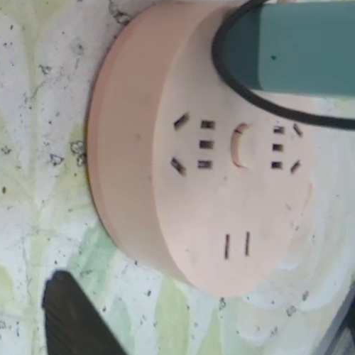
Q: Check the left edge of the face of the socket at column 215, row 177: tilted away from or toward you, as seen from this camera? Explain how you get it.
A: Normal (right, down, forward): x=0.81, y=0.18, z=-0.56
Result: toward
